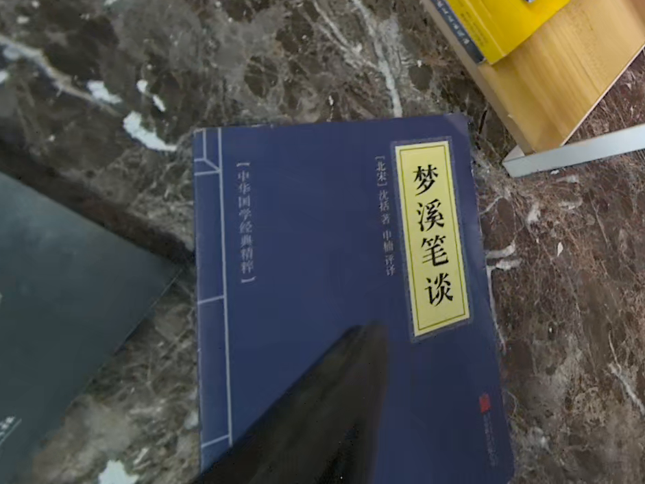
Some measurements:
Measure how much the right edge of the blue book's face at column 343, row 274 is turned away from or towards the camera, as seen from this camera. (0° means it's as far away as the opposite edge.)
away by 13 degrees
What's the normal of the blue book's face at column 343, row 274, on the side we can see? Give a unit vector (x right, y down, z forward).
(0.19, -0.02, -0.98)
